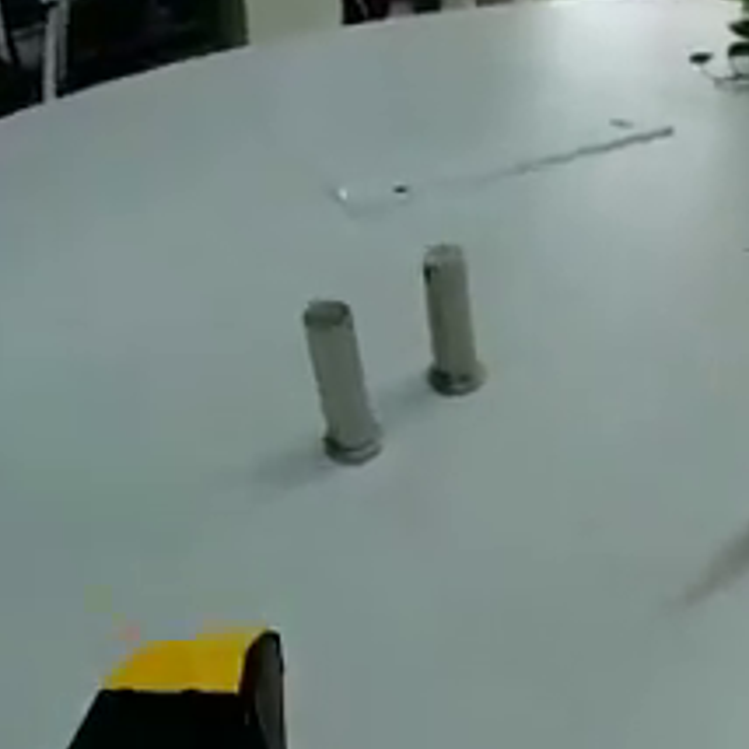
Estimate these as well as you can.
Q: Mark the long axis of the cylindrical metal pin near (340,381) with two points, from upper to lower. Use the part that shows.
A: (324,300) and (359,462)
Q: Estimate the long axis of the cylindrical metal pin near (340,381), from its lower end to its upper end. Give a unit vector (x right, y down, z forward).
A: (-0.15, -0.80, -0.58)
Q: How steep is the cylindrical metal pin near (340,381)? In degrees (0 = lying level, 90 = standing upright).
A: 89 degrees
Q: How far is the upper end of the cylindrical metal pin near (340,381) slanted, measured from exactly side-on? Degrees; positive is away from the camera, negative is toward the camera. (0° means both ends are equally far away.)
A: -36
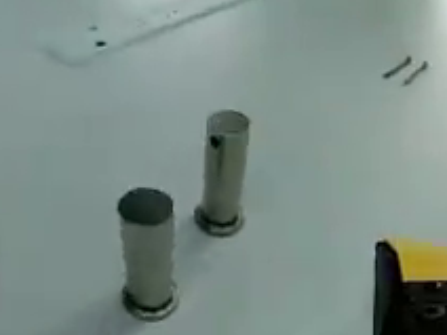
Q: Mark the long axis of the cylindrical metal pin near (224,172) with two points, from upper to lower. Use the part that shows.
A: (229,110) and (218,235)
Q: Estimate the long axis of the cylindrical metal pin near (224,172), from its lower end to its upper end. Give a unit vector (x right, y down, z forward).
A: (0.06, -0.75, -0.66)
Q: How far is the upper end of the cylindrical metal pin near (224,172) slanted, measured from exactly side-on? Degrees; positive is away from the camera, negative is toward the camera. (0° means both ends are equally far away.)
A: -43
